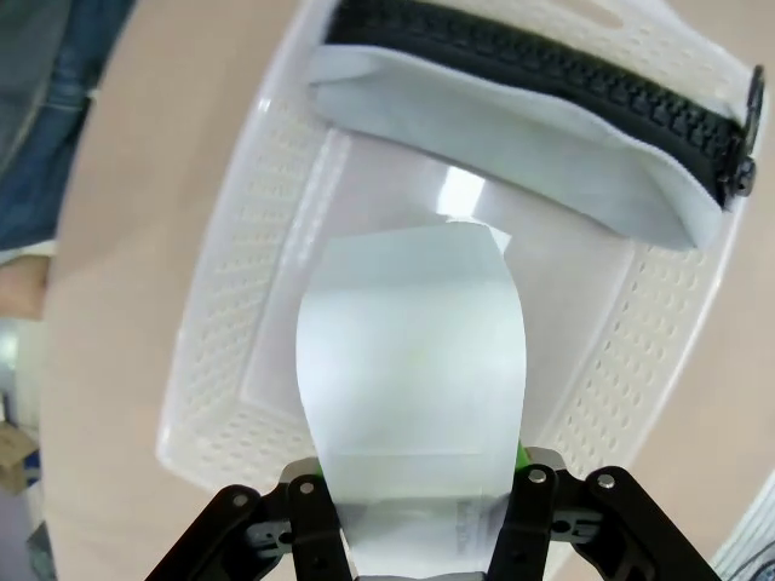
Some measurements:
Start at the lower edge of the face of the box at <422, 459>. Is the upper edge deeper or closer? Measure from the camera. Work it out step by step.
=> Normal (right, down, forward): (-0.07, 0.36, -0.93)
Result: closer
